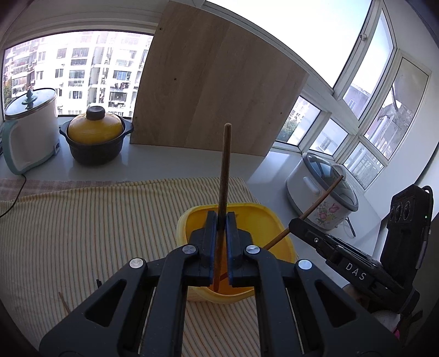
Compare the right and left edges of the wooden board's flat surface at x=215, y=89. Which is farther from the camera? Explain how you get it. Normal (right, down, forward): x=0.39, y=0.67, z=-0.63
Result: the right edge
